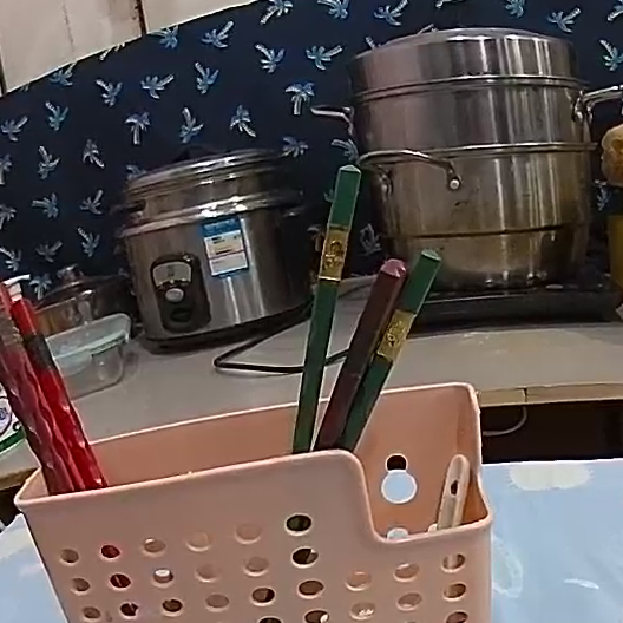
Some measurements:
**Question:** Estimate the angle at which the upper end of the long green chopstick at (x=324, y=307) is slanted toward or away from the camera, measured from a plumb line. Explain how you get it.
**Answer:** Ends: upper (x=351, y=164); lower (x=300, y=452)
Axis, lower to upper (right, down, forward): [0.14, -0.96, -0.22]
Up: [-0.16, -0.96, -0.22]
Result: 0 degrees

